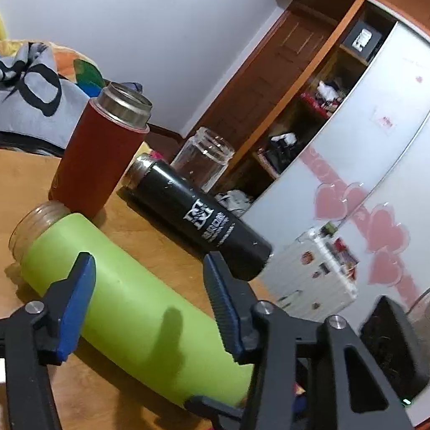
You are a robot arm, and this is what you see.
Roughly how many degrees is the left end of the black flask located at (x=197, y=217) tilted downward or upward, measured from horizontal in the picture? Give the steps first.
Ends: left (x=129, y=167); right (x=264, y=266)
Result: 36° upward

